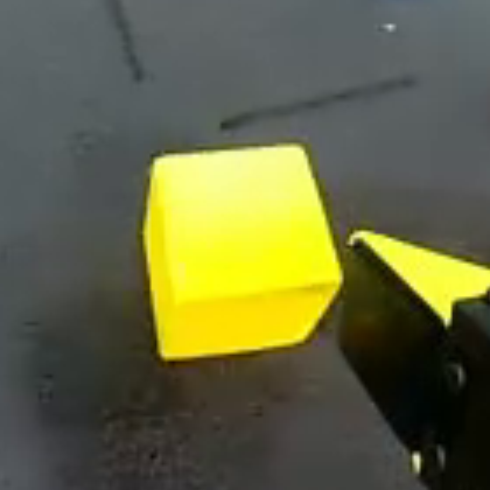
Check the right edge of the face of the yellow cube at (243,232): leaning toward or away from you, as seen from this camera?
Away.

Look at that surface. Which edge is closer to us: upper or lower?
Lower.

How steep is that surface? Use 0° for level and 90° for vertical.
1 degree.

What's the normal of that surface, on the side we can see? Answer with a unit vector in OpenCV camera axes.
(0.17, -0.46, -0.87)

